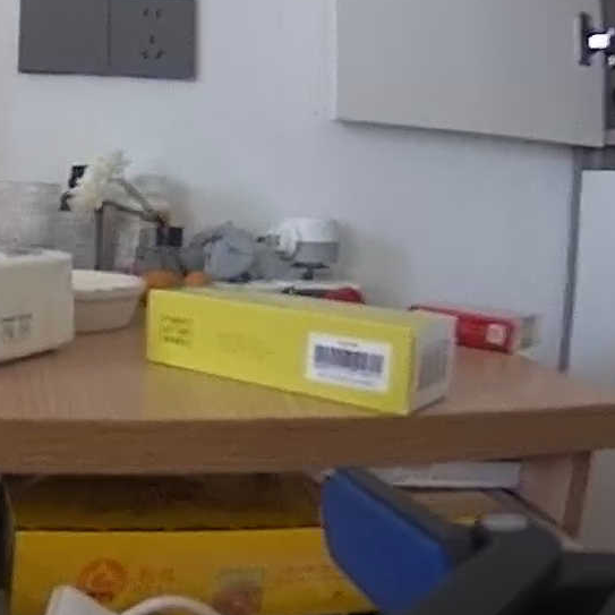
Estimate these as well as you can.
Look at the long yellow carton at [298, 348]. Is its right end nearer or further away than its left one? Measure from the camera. Nearer
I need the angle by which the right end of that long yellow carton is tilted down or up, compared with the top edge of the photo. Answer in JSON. {"direction": "down", "degrees": 11}
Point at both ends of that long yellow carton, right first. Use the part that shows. [450, 379] and [145, 317]
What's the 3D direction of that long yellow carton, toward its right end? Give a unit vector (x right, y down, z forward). [0.85, 0.14, -0.50]
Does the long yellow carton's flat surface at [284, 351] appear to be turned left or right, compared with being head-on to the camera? Left
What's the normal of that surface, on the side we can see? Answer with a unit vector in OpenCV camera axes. [-0.52, 0.04, -0.86]
